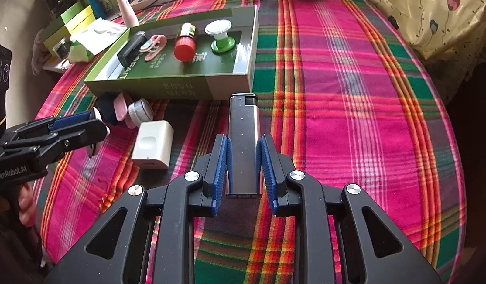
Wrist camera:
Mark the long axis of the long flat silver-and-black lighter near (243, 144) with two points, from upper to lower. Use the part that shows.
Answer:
(244, 93) and (242, 195)
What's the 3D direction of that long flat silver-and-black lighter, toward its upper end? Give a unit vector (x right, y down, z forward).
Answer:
x=0.02, y=-0.92, z=0.38
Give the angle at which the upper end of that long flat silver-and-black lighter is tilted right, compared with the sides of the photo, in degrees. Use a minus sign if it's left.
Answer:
1
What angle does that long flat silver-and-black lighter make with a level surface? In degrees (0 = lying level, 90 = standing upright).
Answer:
4 deg.
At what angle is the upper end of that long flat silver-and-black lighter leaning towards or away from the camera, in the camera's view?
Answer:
24 deg away from the camera.
